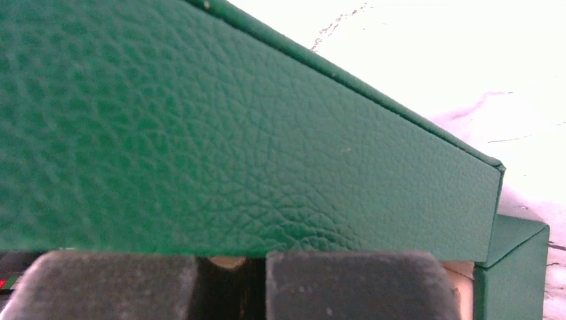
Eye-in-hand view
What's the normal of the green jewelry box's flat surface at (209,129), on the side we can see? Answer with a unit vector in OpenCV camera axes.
(0.50, 0.07, -0.86)
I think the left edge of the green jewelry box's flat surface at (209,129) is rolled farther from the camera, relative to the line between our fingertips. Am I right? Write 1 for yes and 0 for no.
0
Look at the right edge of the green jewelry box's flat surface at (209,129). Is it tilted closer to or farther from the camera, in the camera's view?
farther
